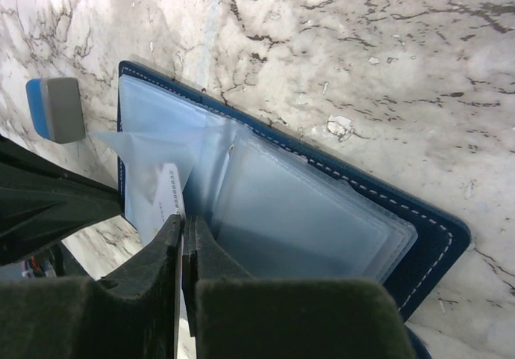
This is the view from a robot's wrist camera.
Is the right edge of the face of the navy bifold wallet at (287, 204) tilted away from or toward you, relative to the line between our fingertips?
Toward me.

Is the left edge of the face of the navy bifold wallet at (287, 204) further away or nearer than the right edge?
Further away.

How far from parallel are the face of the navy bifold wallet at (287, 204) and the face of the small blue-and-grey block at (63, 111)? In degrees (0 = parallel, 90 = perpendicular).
86°.

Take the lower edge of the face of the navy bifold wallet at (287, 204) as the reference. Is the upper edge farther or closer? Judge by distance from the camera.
Closer.

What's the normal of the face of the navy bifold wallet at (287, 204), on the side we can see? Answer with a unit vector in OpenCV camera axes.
[-0.54, 0.19, -0.82]

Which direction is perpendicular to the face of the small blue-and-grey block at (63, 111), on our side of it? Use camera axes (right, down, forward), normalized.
[0.80, 0.23, -0.56]

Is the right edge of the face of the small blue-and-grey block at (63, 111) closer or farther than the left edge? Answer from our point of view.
Farther.

